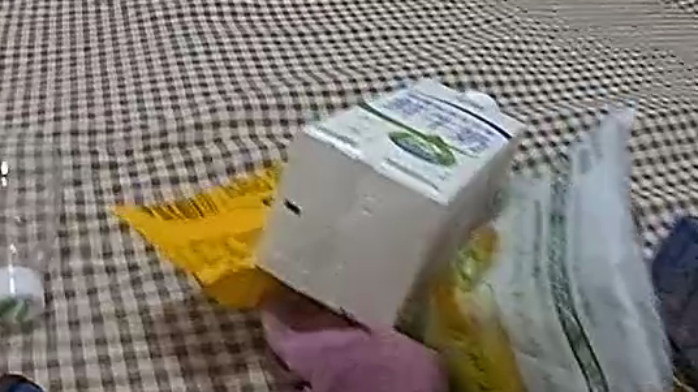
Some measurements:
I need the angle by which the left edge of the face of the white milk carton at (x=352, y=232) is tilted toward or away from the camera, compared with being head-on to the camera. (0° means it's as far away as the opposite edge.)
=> 23° away
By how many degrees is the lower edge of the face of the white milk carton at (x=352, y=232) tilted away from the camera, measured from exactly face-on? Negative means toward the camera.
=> 14
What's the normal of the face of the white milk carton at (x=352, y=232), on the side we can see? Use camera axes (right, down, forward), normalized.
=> (-0.39, 0.18, -0.90)
